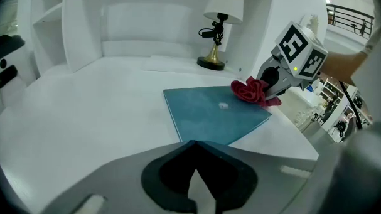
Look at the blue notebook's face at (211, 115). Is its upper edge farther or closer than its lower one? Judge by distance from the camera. farther
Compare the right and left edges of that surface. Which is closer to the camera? left
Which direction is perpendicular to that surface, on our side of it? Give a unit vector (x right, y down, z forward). [0.16, -0.75, -0.65]
